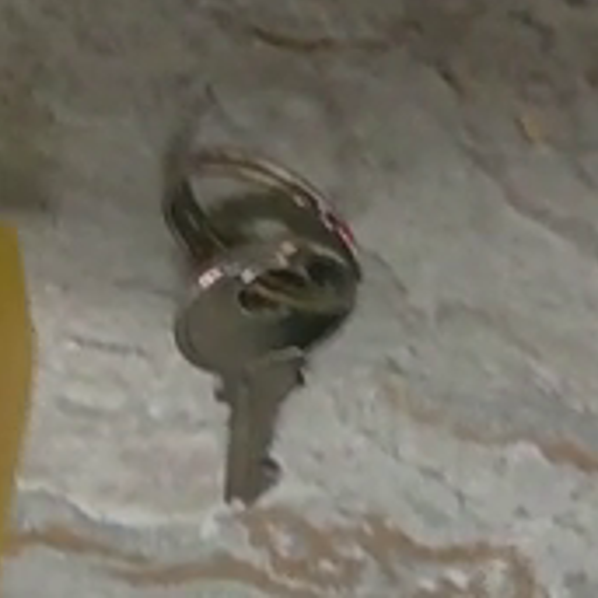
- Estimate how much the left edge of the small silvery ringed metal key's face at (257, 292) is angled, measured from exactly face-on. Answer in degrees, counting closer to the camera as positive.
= -4
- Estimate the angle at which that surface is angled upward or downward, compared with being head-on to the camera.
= downward by 43 degrees
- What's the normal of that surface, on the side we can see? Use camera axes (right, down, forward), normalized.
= x=-0.02, y=0.69, z=-0.73
